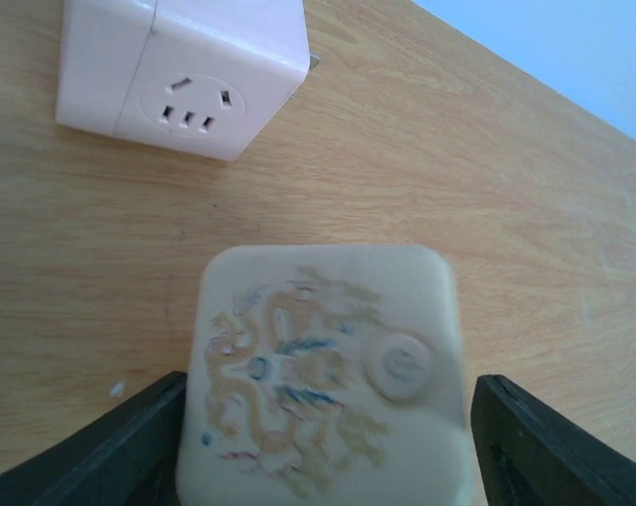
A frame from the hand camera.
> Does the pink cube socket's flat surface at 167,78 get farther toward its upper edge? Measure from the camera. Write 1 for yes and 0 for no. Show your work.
Normal (right, down, forward): x=0.11, y=0.95, z=-0.30
Result: 0
